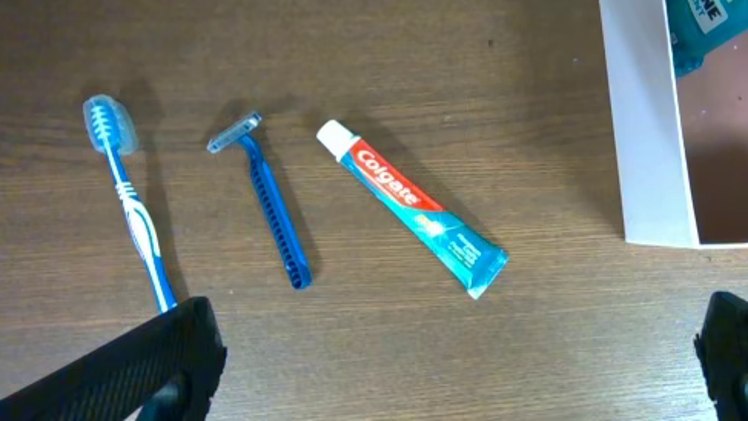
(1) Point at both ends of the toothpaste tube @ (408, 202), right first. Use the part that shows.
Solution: (492, 279) and (324, 125)
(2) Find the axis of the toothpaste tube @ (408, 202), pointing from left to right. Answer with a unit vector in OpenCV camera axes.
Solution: [0.73, 0.68, -0.02]
